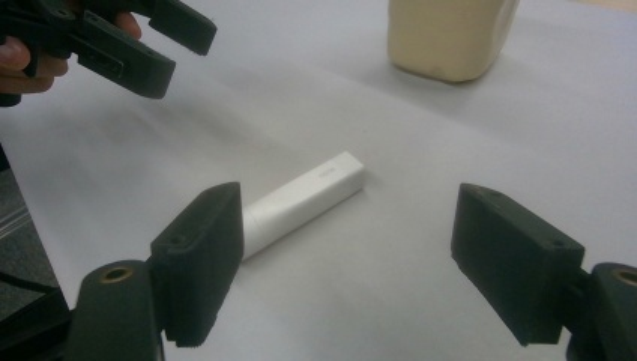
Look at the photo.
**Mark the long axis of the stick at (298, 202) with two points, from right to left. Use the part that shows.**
(363, 165) and (231, 240)

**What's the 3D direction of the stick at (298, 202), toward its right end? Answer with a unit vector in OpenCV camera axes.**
x=0.82, y=-0.45, z=0.36

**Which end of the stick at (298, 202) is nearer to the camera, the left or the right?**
The left end

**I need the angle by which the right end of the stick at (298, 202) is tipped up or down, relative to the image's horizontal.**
Up by 29 deg

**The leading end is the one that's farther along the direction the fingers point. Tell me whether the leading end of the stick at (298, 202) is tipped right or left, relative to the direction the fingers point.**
Right

